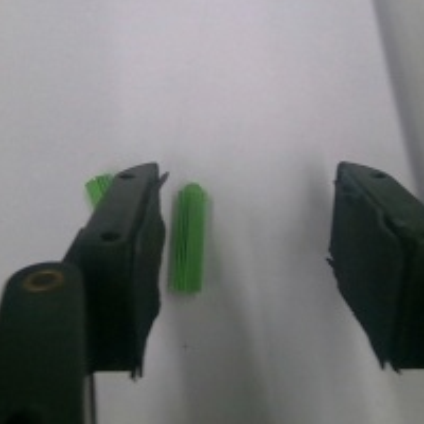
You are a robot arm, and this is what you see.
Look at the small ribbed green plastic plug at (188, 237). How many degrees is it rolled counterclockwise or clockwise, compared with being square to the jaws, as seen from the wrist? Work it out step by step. Ends: upper (192, 183); lower (184, 293)
Axis, lower to upper (right, down, forward): (0.06, -1.00, 0.03)
Fingers: (-0.01, -0.39, 0.92)
Result: CW by 4 degrees
